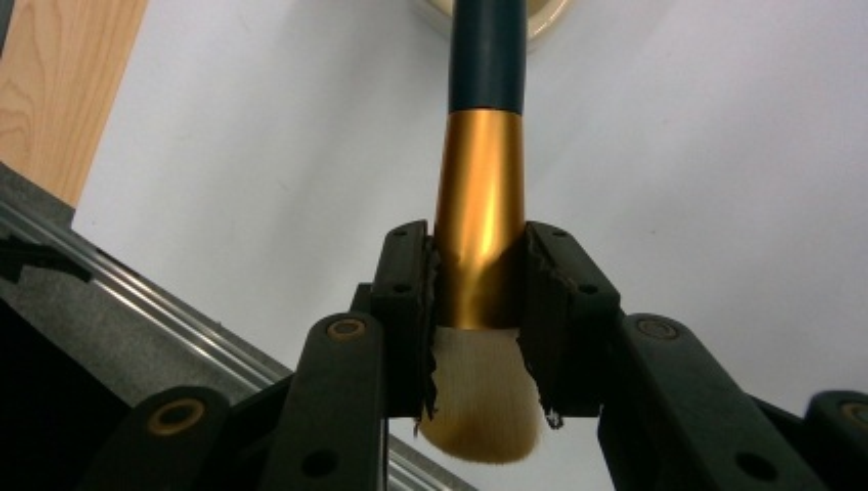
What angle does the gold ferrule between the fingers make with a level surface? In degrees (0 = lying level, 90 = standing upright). 20 degrees
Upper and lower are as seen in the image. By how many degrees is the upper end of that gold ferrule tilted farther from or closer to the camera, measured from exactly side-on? 6 degrees farther
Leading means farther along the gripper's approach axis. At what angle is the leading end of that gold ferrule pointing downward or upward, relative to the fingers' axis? 70 degrees up
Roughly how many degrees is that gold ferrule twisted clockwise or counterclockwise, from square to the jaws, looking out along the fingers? 2 degrees CW
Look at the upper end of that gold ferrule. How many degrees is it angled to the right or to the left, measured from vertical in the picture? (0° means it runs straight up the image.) 1 degree right
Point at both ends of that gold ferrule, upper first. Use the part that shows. (483, 109) and (478, 329)
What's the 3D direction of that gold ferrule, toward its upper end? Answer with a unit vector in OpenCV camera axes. x=0.03, y=-1.00, z=0.05
